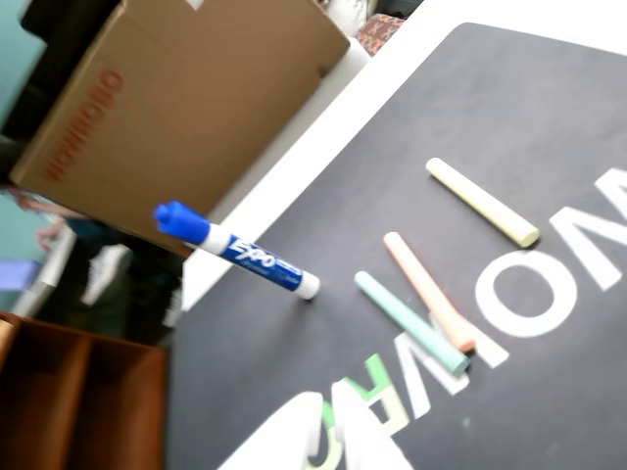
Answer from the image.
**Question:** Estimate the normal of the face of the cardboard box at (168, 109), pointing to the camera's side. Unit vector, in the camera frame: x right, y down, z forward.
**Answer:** (0.32, 0.59, -0.74)

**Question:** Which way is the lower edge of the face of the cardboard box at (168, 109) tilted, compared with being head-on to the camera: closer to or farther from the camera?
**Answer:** farther from the camera

